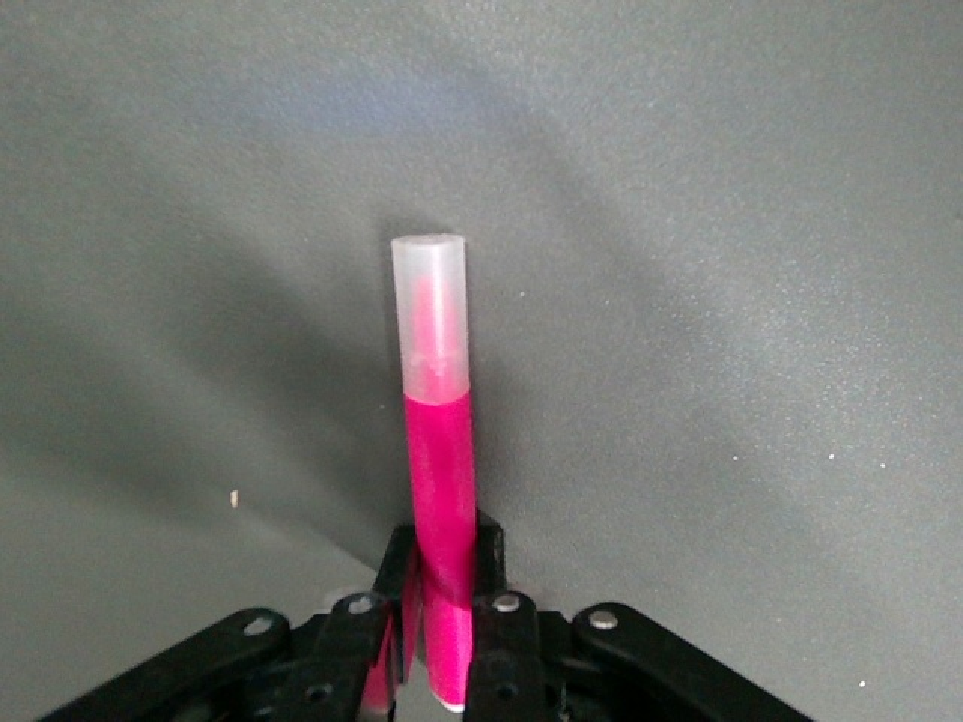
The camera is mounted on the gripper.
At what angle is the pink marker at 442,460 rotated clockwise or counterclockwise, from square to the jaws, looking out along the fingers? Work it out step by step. Ends: lower 454,711; upper 431,235
Axis, upper to lower (right, down, forward): x=0.02, y=0.96, z=0.28
Fingers: x=0.01, y=-0.08, z=1.00
Result: 0°
